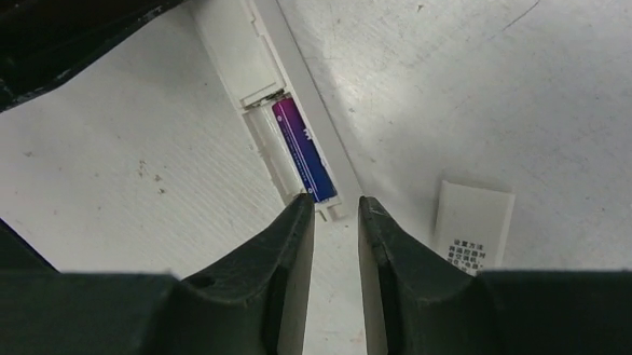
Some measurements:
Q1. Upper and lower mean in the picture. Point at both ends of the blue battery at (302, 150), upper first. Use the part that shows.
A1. (280, 101) and (325, 200)

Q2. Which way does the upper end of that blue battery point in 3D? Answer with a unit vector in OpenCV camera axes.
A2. (-0.41, -0.91, -0.11)

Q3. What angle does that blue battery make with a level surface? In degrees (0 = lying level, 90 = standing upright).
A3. 3°

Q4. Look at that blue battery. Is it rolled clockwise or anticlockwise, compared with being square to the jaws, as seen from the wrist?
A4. anticlockwise

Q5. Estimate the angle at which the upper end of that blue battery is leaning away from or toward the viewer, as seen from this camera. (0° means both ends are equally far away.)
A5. 3° toward

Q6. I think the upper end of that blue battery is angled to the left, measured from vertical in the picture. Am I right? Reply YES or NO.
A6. YES

